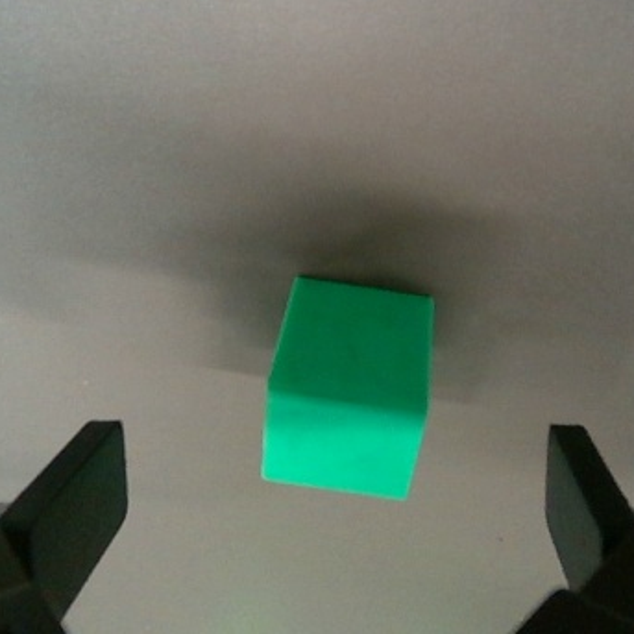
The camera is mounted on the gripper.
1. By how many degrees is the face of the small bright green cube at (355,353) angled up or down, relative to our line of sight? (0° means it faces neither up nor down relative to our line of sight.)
Up by 38°
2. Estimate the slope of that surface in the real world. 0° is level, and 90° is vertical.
87°
